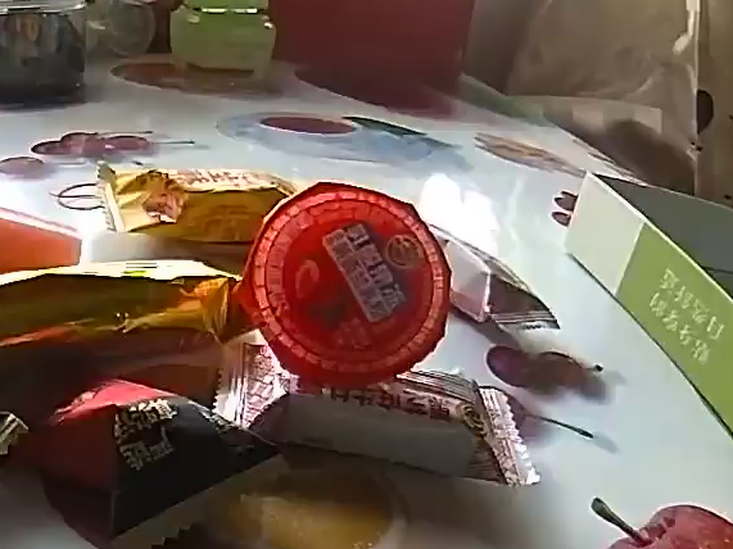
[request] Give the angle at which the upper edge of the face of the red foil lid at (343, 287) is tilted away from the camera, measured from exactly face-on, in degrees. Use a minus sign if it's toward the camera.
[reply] 13
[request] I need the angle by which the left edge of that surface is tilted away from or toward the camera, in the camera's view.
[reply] 1 degree toward the camera
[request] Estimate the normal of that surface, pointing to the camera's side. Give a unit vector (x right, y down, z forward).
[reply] x=0.04, y=-0.24, z=-0.97
